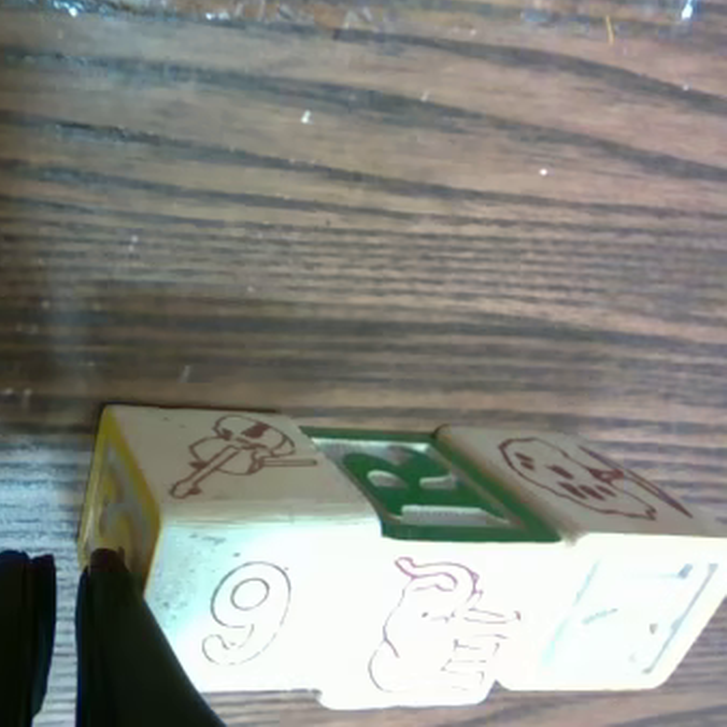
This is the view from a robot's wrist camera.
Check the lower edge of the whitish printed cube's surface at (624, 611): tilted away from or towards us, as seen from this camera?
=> Away.
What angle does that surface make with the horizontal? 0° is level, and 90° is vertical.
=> 2 deg.
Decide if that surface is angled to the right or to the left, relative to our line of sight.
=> Right.
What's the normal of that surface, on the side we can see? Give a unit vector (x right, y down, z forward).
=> (0.52, 0.38, -0.77)
